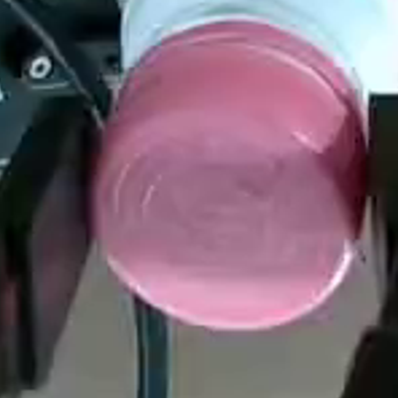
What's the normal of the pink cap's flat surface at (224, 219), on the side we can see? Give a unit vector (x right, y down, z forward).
(-0.11, 0.47, -0.88)
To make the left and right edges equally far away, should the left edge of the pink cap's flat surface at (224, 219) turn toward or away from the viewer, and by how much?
turn it toward the viewer by 6°
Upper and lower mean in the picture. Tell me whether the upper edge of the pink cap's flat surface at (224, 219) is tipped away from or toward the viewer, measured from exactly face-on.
toward
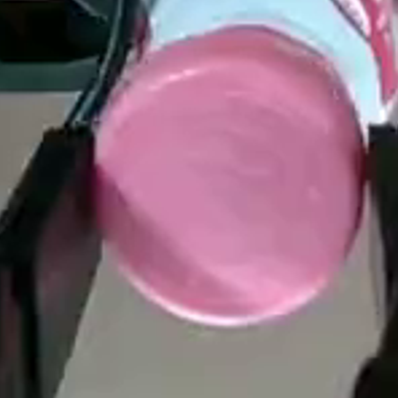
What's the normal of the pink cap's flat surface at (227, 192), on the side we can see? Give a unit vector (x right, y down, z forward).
(-0.13, 0.32, -0.94)
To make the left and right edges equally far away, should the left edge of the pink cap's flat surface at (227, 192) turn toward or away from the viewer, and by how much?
turn it toward the viewer by 6°
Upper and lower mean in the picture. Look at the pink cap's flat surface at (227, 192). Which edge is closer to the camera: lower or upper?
upper
